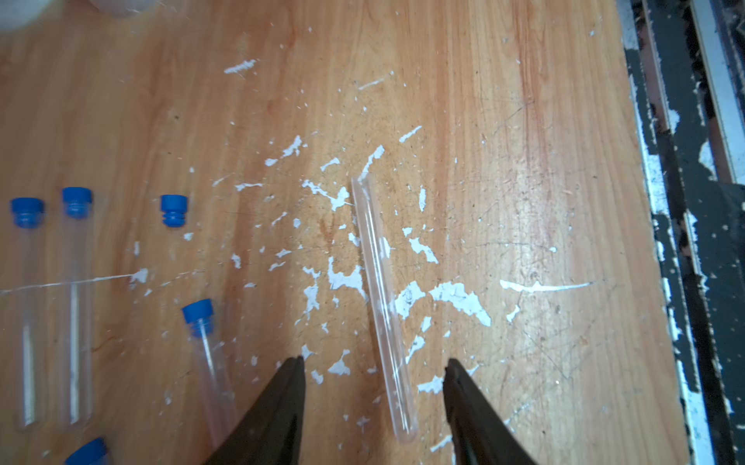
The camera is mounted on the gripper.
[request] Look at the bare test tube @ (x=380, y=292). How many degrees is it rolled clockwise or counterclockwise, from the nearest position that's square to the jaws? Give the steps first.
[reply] Ends: upper (x=359, y=174); lower (x=407, y=439)
Axis, lower to upper (right, down, forward): x=-0.19, y=-0.96, z=0.21
Fingers: x=0.01, y=-0.48, z=0.88
Result: 14° counterclockwise.
